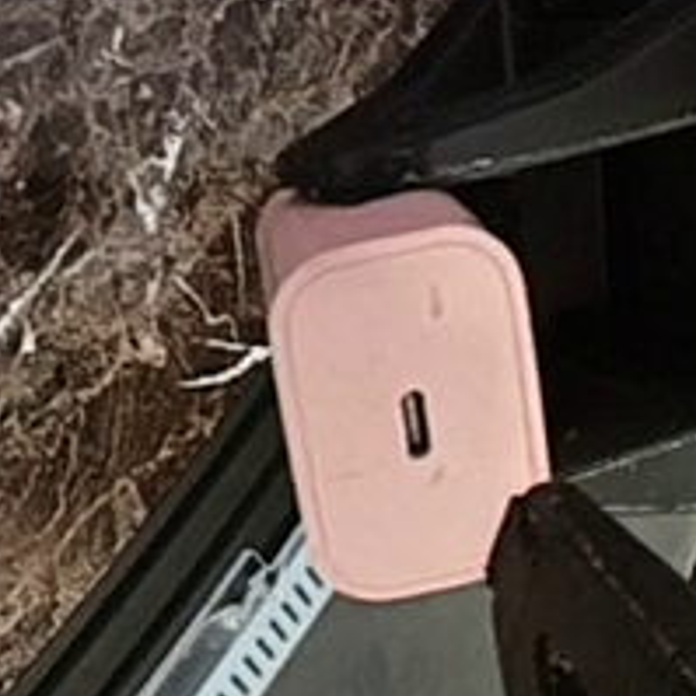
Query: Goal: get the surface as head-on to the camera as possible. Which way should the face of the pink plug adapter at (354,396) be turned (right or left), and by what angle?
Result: turn it 6 degrees left
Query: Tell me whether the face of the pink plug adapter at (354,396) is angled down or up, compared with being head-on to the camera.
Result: down
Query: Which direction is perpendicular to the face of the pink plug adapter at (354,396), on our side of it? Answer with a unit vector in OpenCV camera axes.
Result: (0.09, 0.33, -0.94)
